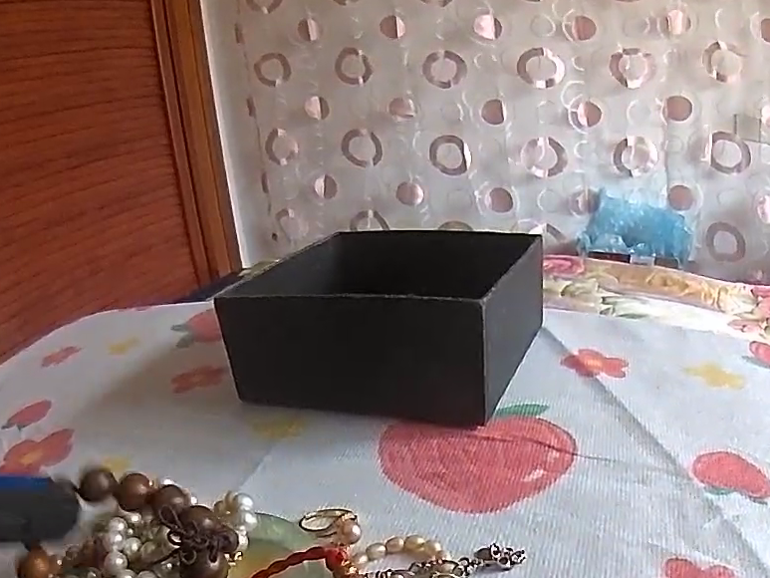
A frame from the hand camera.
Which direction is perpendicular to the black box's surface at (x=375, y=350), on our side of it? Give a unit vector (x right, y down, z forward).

(-0.39, 0.31, -0.87)

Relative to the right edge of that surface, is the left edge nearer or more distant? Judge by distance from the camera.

more distant

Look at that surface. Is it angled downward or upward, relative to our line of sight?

downward

